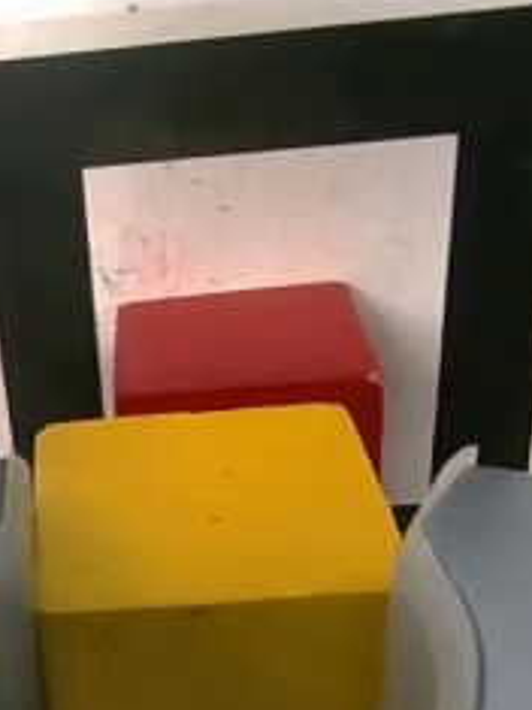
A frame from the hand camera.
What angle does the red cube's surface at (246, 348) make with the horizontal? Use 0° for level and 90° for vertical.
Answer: 90°
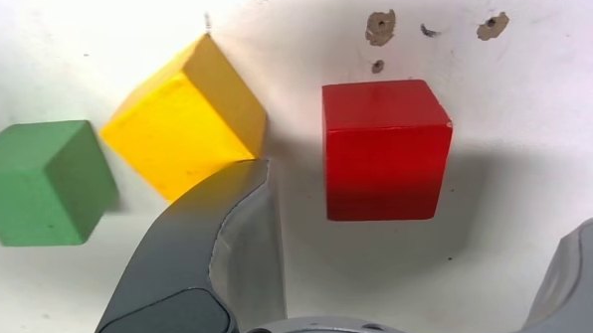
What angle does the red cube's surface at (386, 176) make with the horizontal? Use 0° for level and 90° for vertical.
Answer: 1°
